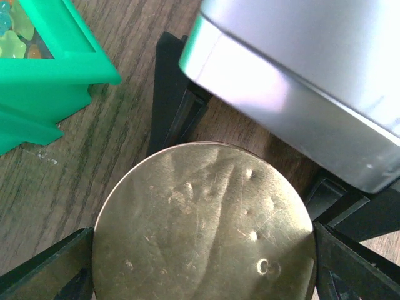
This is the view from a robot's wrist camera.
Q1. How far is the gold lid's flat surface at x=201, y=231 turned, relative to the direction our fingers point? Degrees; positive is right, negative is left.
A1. 0

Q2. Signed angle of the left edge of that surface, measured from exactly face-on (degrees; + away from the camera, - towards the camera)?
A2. 0

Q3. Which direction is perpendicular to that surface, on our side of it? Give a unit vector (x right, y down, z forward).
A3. x=-0.01, y=-0.10, z=-0.99

